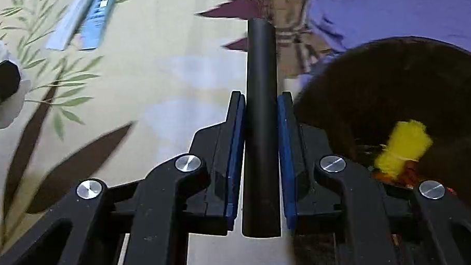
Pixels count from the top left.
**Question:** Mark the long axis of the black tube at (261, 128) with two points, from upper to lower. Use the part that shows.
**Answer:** (261, 18) and (261, 237)

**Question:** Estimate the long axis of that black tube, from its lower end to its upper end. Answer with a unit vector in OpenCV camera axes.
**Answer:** x=0.03, y=-0.97, z=0.26

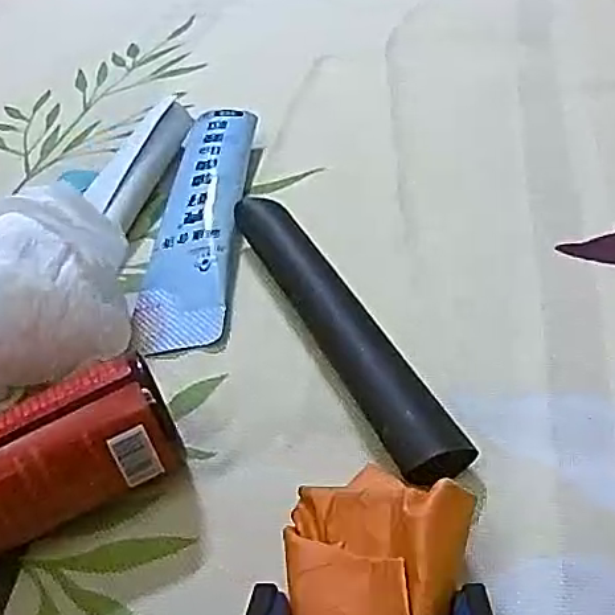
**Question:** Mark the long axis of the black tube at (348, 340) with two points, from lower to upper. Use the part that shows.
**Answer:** (451, 482) and (245, 198)

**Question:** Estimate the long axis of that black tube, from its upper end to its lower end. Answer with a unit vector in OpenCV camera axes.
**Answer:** x=0.40, y=0.56, z=-0.73

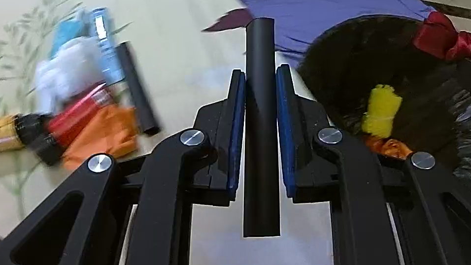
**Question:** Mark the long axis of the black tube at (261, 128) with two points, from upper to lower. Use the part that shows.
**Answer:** (260, 18) and (263, 237)

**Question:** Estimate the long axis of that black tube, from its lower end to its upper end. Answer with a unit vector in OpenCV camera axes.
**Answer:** x=0.03, y=-0.94, z=0.33

